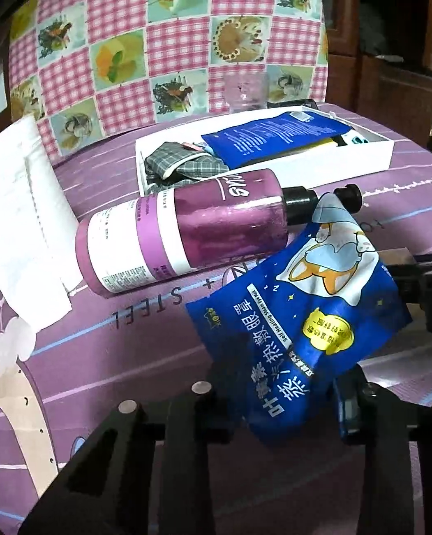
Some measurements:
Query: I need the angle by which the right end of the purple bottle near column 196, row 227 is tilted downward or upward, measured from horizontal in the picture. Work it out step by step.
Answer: Ends: right column 318, row 200; left column 79, row 266
Result: 16° upward
